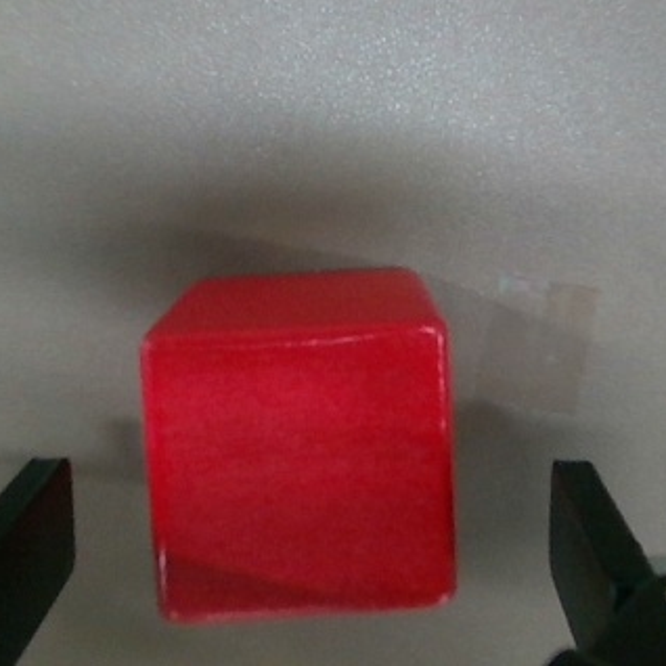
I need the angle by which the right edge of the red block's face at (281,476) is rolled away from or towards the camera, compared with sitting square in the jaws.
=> 1° away.
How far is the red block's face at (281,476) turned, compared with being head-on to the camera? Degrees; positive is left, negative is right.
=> 5
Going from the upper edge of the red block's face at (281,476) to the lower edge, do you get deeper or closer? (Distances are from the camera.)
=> Deeper.
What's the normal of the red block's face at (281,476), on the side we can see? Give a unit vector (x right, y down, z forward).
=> [-0.02, 0.27, -0.96]
